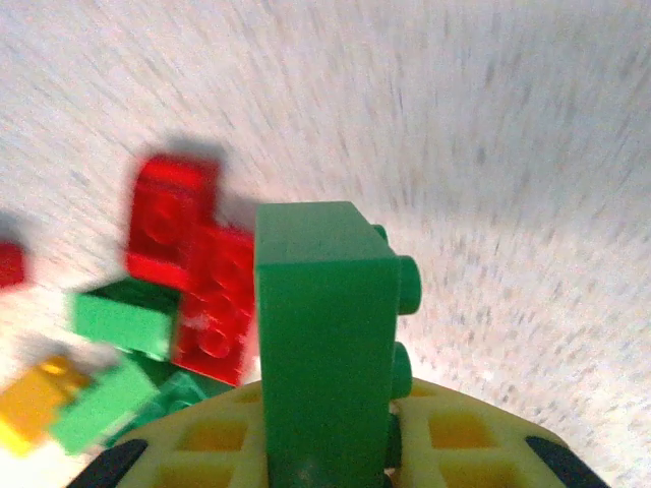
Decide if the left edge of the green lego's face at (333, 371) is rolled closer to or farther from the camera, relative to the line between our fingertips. closer to the camera
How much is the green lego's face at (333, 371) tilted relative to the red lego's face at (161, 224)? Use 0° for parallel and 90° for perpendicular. 21 degrees
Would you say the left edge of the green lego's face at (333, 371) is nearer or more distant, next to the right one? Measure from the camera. nearer
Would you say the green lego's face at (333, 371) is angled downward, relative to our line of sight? yes
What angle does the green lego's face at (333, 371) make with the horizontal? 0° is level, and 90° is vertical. 22 degrees
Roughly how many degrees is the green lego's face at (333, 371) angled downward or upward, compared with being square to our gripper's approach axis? upward by 8 degrees
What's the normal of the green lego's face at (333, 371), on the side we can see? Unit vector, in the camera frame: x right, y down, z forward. (0.14, 0.31, -0.94)
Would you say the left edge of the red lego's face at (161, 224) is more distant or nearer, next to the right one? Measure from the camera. more distant
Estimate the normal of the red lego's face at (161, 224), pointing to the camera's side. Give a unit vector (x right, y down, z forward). (-0.18, 0.13, -0.98)
